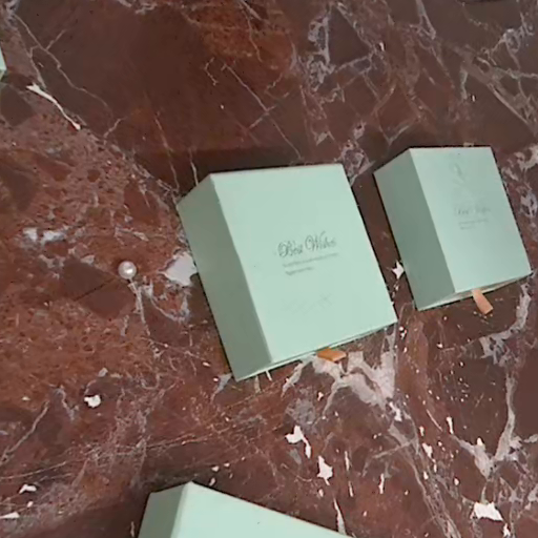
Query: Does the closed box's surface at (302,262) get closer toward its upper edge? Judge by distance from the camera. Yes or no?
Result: no
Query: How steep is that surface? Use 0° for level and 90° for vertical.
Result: 1 degree
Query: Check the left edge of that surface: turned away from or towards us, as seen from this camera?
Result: towards us
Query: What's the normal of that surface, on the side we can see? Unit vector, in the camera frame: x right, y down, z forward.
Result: [0.55, -0.34, -0.76]
